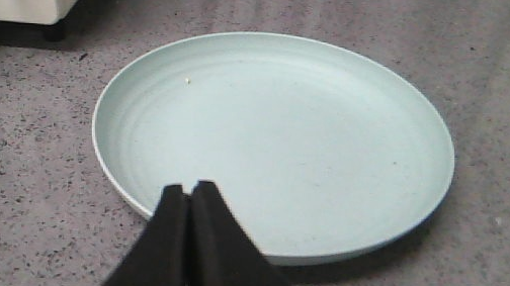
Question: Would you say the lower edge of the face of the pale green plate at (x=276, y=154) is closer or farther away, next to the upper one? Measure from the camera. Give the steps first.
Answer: Normal (right, down, forward): x=0.08, y=-0.76, z=-0.65
Result: closer

